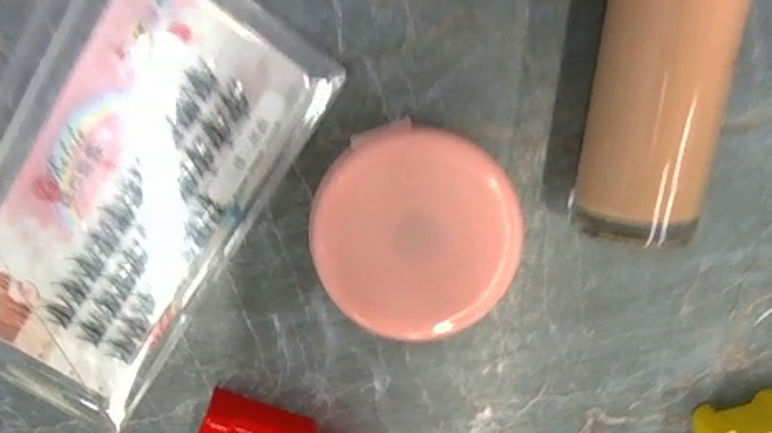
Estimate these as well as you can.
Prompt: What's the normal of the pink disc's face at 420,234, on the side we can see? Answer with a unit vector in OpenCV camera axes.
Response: (0.07, 0.20, -0.98)

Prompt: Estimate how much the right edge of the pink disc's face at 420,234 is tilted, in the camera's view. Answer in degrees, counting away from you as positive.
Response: 7

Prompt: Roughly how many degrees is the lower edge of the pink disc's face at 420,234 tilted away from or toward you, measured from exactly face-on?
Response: away by 13 deg

